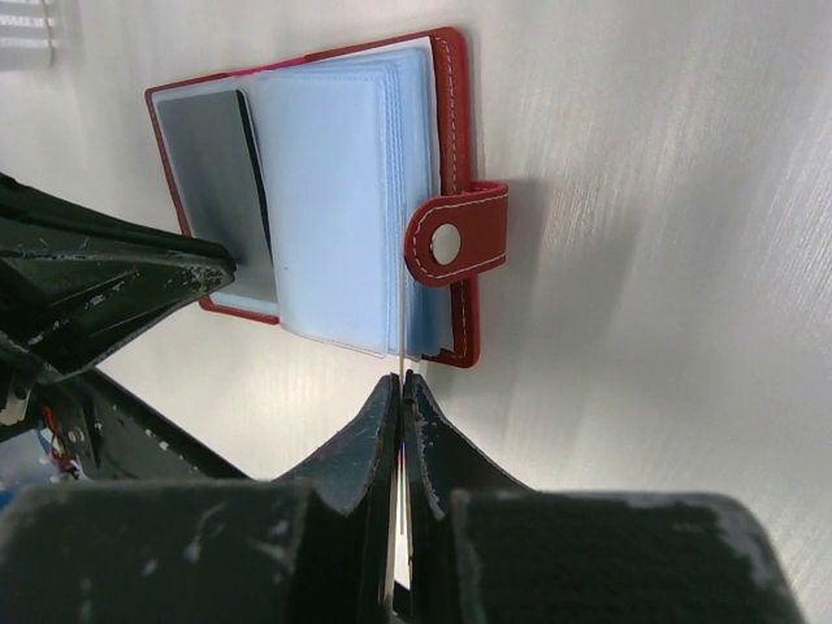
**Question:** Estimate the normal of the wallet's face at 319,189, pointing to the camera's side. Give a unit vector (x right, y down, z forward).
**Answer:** (-0.56, 0.28, -0.78)

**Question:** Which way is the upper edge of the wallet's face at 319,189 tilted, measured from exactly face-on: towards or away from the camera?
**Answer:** Towards the camera.

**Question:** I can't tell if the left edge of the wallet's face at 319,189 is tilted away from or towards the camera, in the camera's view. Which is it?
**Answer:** Away from the camera.

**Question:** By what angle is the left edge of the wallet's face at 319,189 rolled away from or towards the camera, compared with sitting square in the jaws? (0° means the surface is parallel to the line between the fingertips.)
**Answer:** 35 degrees away from the camera.

